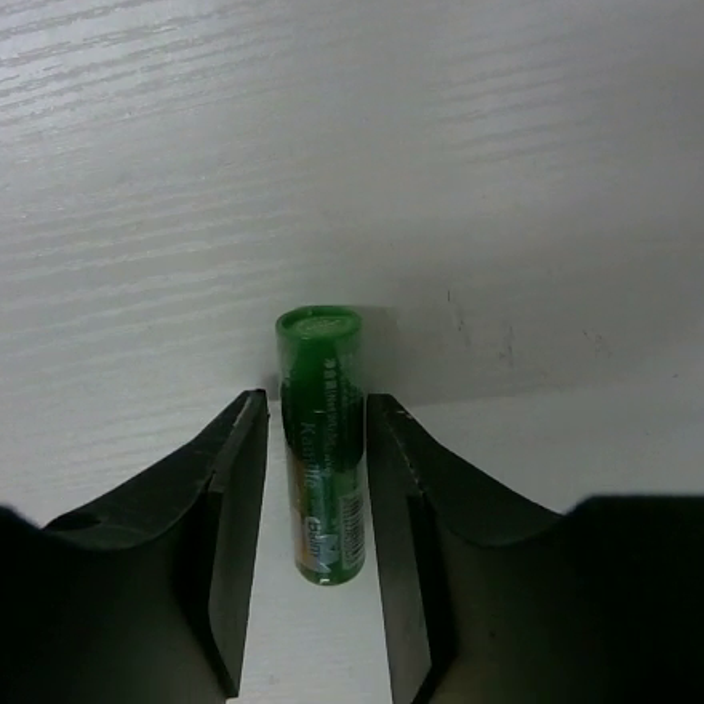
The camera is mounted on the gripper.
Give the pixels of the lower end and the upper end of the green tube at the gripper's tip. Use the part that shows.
column 336, row 584 and column 313, row 306
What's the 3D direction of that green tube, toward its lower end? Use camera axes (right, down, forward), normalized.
x=0.06, y=0.93, z=0.36
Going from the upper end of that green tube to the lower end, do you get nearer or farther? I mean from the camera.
Farther
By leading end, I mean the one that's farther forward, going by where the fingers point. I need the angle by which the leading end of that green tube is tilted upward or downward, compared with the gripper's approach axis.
Upward by 59 deg
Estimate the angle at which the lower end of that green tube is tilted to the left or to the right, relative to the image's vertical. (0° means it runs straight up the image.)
To the right by 5 deg
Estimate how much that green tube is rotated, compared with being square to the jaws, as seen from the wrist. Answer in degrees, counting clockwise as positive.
-5
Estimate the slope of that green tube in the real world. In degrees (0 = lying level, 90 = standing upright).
2 deg
